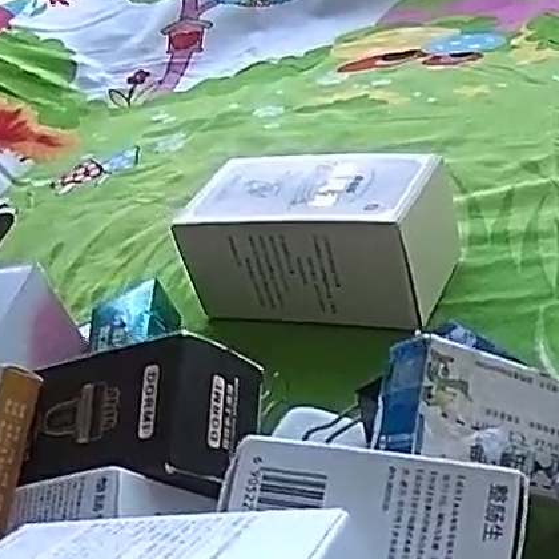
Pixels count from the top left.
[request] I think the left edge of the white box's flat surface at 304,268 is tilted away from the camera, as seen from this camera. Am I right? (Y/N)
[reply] Y
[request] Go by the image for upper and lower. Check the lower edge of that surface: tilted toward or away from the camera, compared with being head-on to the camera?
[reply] away from the camera
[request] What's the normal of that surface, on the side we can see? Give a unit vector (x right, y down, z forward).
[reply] [-0.41, 0.58, -0.70]
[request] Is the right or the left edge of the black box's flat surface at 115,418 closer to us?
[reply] the right edge
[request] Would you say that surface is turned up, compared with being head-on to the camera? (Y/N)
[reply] Y
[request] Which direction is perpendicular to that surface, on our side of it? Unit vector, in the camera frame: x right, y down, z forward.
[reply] [-0.53, -0.42, -0.74]
